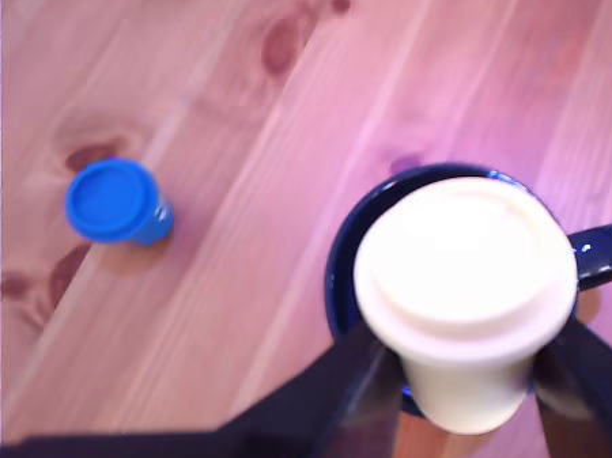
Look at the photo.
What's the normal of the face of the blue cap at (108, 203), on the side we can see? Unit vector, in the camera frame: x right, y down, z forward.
[-0.14, -0.22, -0.97]
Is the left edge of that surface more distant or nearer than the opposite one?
more distant
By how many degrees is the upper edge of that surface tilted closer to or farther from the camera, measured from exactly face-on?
farther from the camera by 17°
